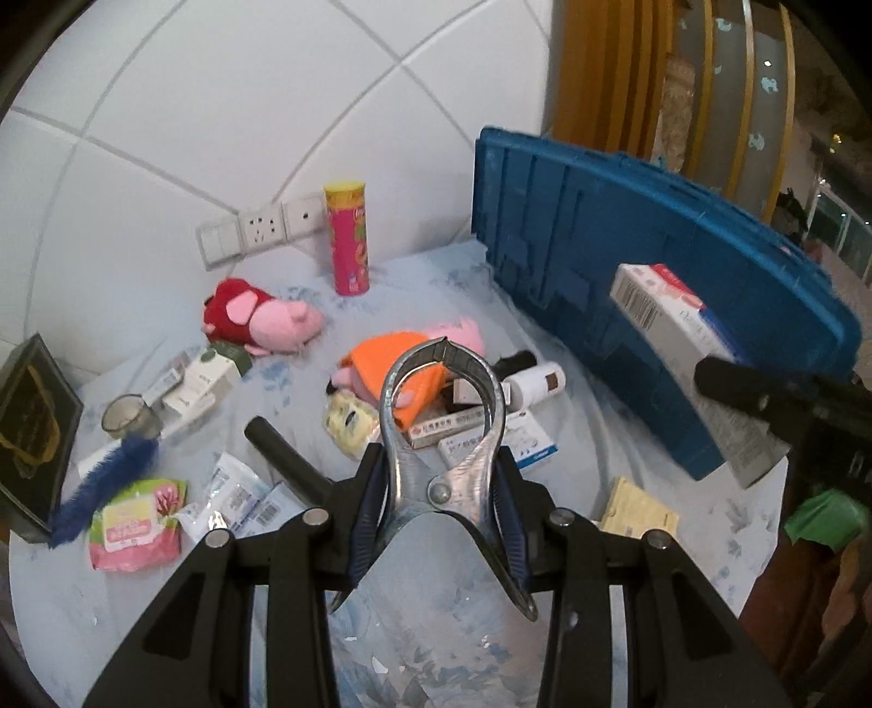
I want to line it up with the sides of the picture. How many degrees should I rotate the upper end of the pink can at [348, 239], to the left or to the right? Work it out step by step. Ends: upper [346, 183]; lower [352, 296]
Result: Turn it 4° to the right.
